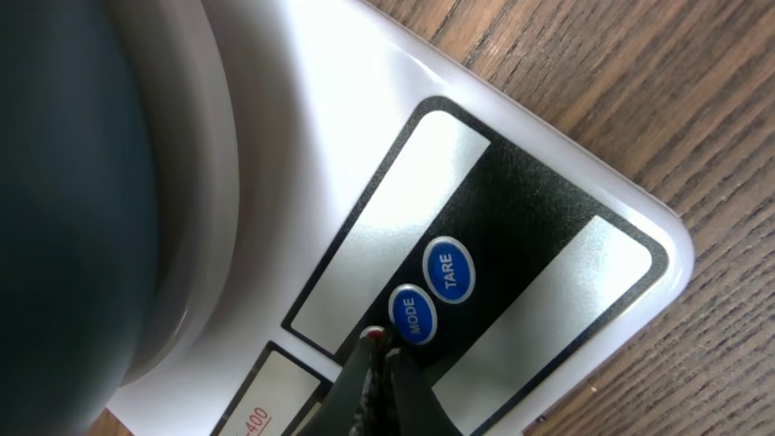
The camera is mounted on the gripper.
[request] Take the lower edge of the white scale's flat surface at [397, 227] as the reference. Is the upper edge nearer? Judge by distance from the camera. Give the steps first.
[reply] Normal (right, down, forward): (-0.27, 0.27, -0.92)
Result: yes
